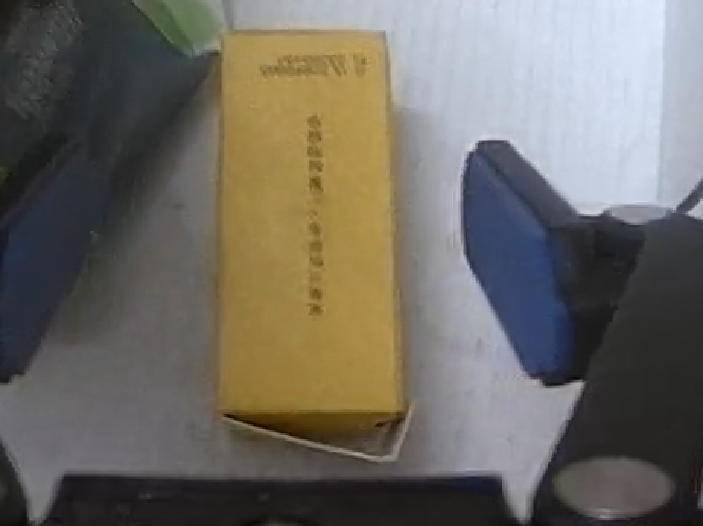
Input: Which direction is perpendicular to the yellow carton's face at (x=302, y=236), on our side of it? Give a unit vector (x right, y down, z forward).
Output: x=0.07, y=-0.24, z=-0.97
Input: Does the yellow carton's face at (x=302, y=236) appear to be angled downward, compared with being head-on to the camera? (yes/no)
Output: No.
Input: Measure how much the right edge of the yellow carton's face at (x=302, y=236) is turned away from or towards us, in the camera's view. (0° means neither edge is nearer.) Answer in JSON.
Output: {"direction": "away", "degrees": 2}
